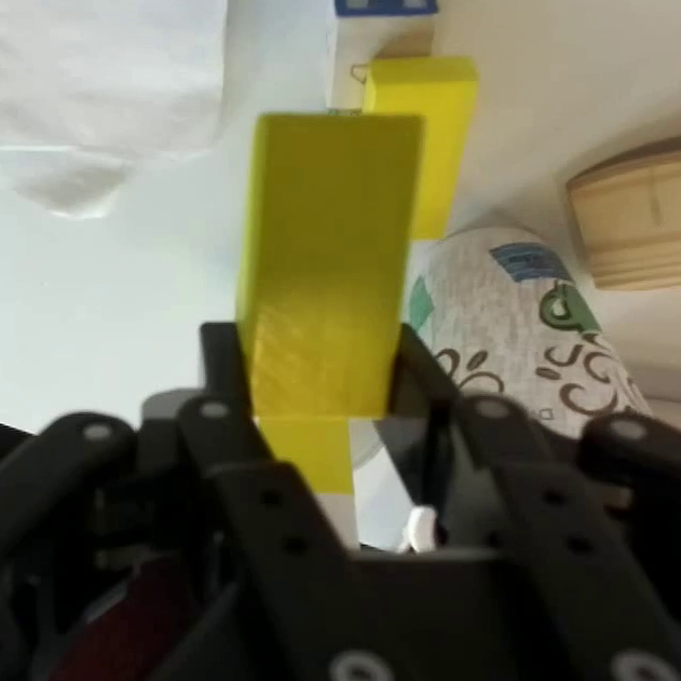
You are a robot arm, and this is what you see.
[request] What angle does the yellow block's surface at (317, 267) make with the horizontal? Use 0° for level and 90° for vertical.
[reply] 28°
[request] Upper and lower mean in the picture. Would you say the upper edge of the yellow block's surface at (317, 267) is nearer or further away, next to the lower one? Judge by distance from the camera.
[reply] Nearer
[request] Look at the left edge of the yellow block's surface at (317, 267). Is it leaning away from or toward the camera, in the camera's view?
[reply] Toward the camera
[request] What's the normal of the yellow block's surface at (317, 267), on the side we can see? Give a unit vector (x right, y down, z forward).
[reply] [0.20, 0.37, -0.91]
